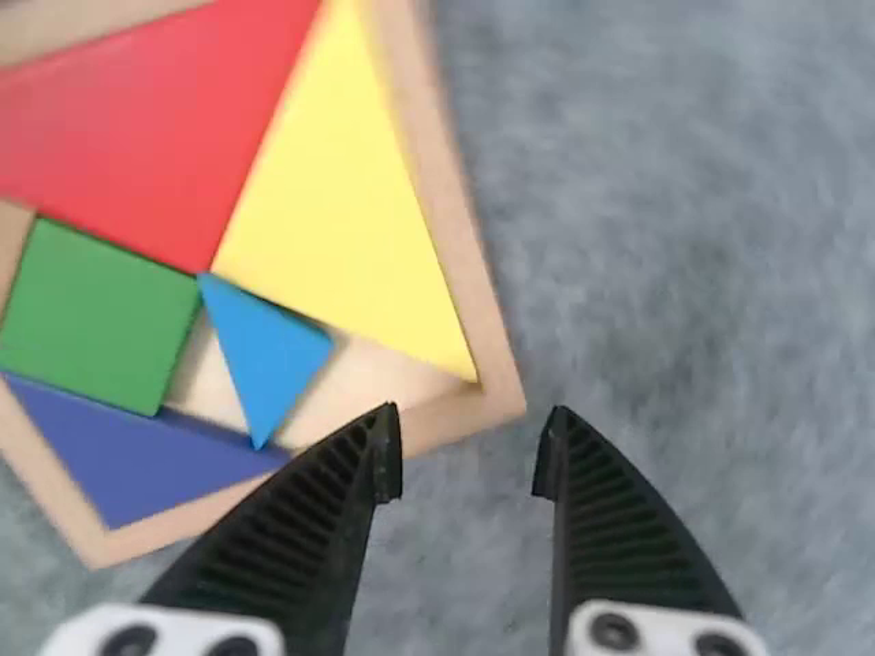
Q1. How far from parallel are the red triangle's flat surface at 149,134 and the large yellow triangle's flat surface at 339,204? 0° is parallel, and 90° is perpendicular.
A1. 2°.

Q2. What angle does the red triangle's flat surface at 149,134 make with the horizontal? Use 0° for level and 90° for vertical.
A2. 1°.

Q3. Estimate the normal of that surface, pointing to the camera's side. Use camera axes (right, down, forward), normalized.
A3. (0.18, 0.36, -0.92)

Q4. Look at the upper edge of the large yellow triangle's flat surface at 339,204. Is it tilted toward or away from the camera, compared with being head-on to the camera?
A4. Toward.

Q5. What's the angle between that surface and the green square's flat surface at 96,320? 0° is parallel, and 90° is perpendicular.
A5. 1°.

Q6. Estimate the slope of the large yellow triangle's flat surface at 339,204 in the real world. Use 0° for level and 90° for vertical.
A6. 2°.

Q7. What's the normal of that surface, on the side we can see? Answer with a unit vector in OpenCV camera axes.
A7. (0.21, 0.35, -0.91)

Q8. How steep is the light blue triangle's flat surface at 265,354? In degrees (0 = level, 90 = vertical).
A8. 1°.

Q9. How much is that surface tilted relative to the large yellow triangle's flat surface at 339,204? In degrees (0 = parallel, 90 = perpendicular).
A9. 2°.

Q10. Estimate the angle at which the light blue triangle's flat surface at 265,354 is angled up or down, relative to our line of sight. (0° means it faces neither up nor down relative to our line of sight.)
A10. 23° down.

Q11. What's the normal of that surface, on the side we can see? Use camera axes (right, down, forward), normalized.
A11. (0.18, 0.36, -0.92)

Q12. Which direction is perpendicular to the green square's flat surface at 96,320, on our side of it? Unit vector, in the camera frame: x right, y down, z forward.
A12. (0.19, 0.35, -0.92)

